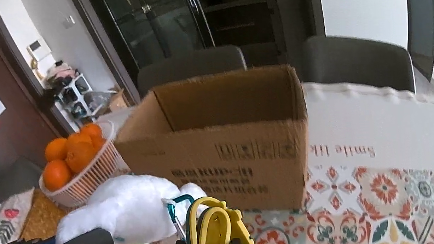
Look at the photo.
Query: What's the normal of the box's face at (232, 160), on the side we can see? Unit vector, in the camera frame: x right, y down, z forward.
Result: [-0.18, 0.59, -0.78]
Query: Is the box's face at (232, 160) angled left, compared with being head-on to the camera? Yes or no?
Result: yes
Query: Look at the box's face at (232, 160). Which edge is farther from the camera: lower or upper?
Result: lower
